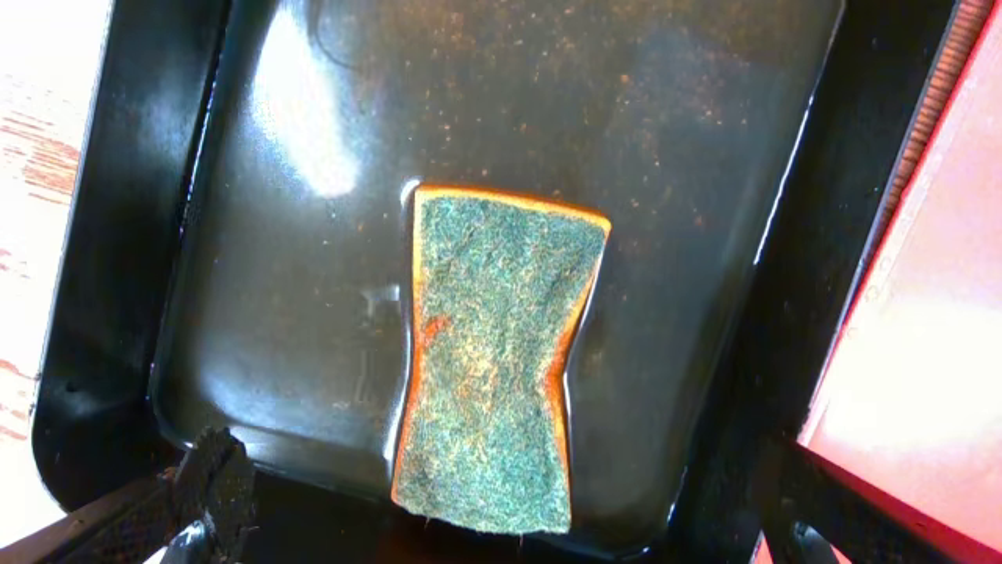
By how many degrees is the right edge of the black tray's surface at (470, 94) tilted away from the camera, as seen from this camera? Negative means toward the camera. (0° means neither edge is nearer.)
-3
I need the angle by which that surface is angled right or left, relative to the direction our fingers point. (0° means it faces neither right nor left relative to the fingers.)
0 deg.
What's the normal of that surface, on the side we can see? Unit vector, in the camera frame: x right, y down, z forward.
x=0.00, y=0.11, z=-0.99
